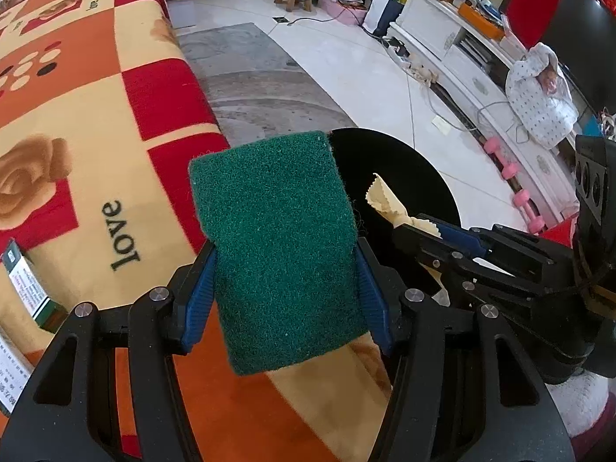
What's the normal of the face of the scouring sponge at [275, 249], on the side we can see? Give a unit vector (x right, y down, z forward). [0.19, -0.07, -0.98]
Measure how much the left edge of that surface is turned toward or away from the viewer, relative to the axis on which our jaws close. toward the viewer by 6 degrees
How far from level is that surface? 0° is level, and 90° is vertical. 18 degrees
